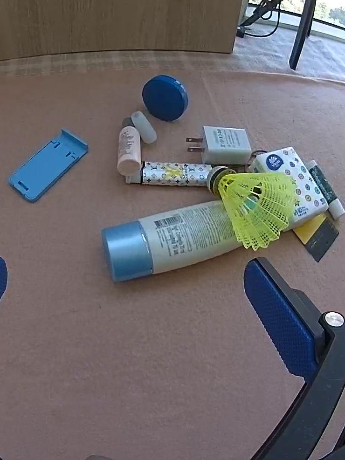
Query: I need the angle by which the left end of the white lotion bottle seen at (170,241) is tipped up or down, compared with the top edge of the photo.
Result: 18 deg down
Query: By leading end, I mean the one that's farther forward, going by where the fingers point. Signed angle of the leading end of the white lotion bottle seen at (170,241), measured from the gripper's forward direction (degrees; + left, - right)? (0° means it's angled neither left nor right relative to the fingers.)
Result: -74
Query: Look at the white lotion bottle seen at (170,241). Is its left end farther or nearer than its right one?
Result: nearer
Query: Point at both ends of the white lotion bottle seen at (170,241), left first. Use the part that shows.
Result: (106,261) and (233,218)
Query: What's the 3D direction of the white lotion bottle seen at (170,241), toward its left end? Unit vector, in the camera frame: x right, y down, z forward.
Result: x=-0.90, y=0.29, z=-0.33
